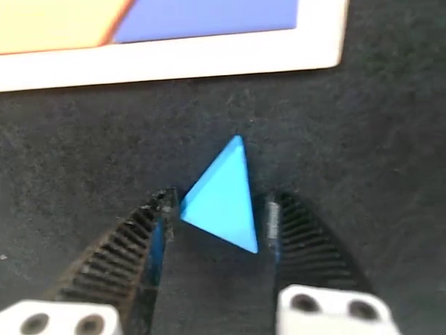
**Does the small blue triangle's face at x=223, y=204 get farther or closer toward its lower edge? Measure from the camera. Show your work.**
Normal (right, down, forward): x=-0.18, y=0.39, z=-0.90
Result: Farther

